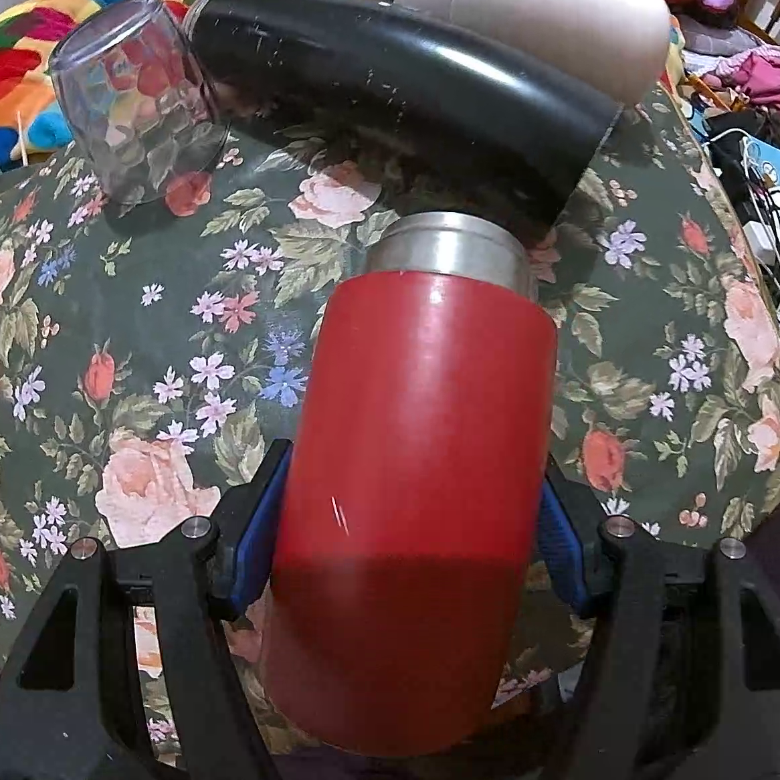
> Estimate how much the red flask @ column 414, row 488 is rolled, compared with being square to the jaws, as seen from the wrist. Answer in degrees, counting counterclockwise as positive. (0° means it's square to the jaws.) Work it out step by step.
Ends: upper column 462, row 214; lower column 358, row 752
Axis, lower to upper (right, down, forward): x=0.20, y=-0.97, z=0.16
Fingers: x=0.03, y=-0.38, z=0.93
Result: -12
